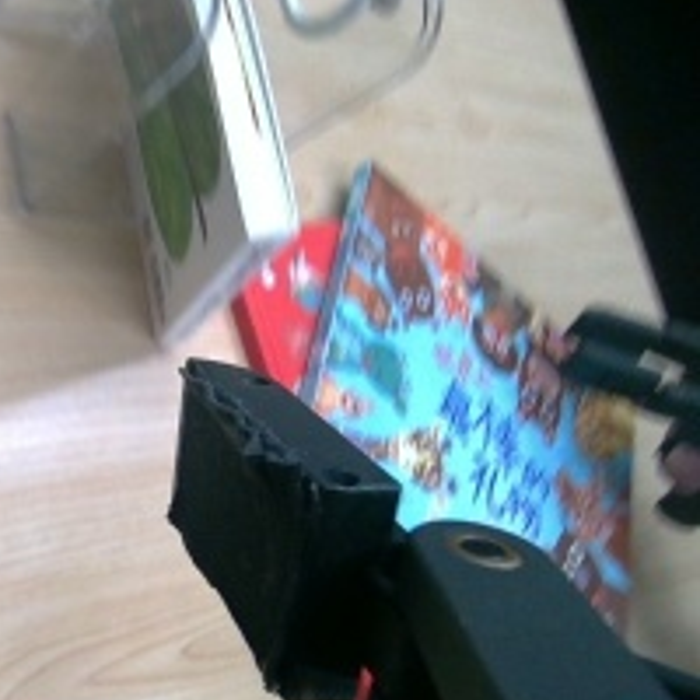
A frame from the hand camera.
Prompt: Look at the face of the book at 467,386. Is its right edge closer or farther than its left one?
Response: Farther.

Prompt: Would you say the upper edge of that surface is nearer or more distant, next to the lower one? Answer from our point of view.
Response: More distant.

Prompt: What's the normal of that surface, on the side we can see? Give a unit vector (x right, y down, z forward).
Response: [0.78, -0.27, -0.56]

